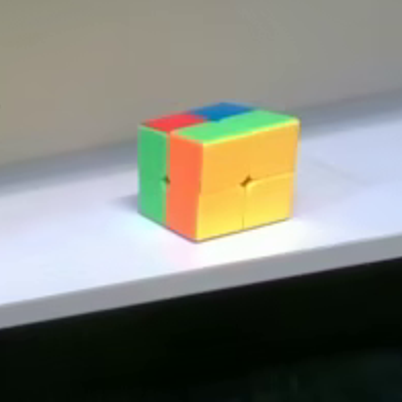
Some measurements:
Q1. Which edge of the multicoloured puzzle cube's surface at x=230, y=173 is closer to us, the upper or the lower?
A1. upper

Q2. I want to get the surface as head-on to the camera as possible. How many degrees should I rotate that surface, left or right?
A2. turn it 34 degrees left

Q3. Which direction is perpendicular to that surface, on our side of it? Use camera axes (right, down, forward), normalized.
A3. x=0.49, y=0.36, z=-0.79

